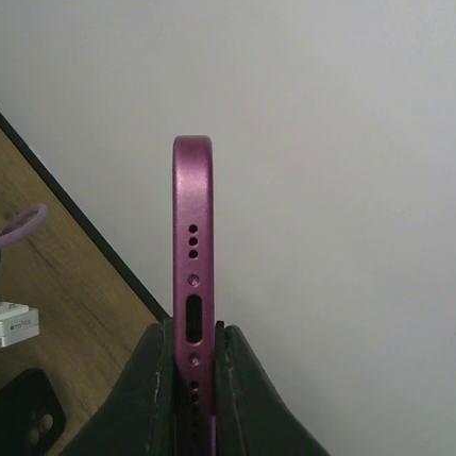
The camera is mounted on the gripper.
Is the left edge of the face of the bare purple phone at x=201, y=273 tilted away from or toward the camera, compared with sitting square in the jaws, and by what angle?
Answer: 0°.
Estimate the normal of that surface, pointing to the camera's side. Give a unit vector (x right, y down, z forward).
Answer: (0.07, 0.00, -1.00)
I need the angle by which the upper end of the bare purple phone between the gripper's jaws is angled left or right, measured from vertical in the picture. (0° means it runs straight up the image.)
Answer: 1° left.
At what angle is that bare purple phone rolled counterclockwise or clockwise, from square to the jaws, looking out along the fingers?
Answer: 1° counterclockwise.
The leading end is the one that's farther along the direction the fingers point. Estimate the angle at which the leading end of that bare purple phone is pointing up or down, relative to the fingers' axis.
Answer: 62° up.
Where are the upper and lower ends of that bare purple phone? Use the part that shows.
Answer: x=192, y=136 and x=196, y=455
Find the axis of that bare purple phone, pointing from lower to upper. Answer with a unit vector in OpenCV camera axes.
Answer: (-0.02, -1.00, -0.01)
